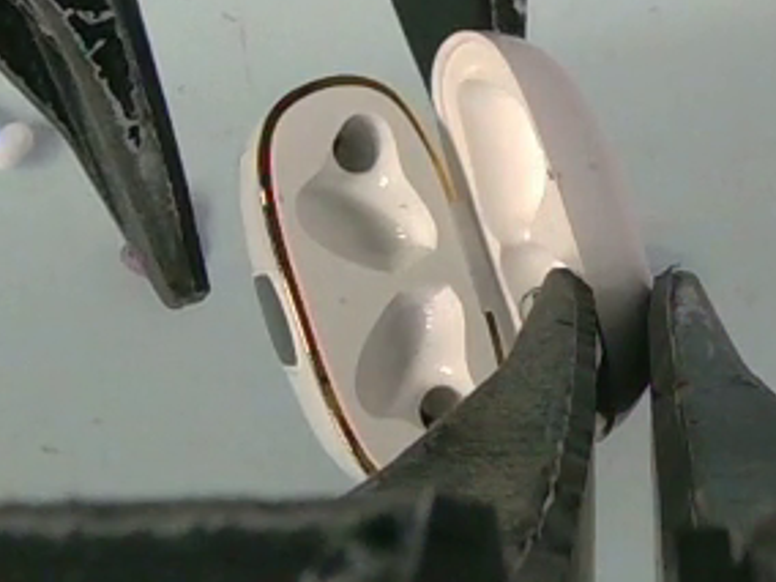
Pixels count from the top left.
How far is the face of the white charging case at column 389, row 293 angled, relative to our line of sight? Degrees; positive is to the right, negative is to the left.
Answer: 12
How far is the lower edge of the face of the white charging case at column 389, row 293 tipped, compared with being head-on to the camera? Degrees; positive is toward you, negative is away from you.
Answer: 4
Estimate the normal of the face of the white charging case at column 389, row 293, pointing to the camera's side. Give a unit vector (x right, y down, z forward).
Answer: x=0.21, y=-0.07, z=-0.97
